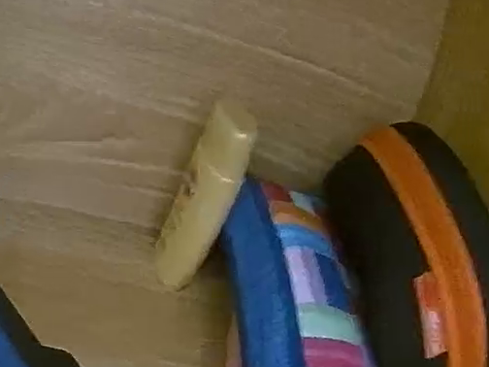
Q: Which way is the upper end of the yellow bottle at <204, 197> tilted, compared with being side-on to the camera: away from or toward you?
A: toward
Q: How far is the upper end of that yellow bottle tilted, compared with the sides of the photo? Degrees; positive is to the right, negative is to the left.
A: 23
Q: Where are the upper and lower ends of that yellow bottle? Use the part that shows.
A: <239, 105> and <163, 286>
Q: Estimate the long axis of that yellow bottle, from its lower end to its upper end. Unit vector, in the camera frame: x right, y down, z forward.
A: (0.39, -0.82, -0.42)
